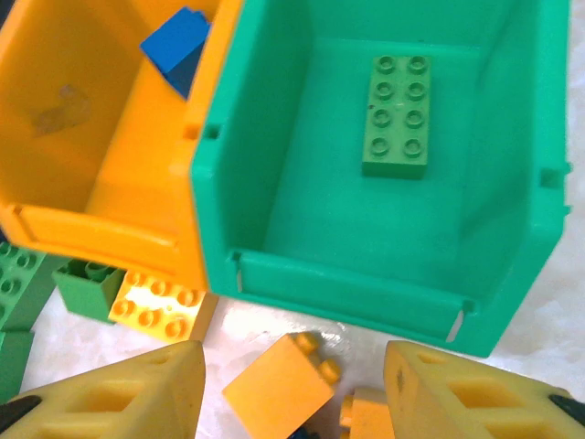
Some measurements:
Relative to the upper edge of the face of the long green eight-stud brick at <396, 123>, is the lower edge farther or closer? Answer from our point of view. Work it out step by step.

Normal (right, down, forward): [-0.18, -0.25, -0.95]
Result: Closer

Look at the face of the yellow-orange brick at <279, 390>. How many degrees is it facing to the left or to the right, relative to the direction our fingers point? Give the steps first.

Normal (right, down, forward): [-0.19, -0.29, -0.94]
Fingers: [0.00, -0.43, 0.91]
Result: 15° left

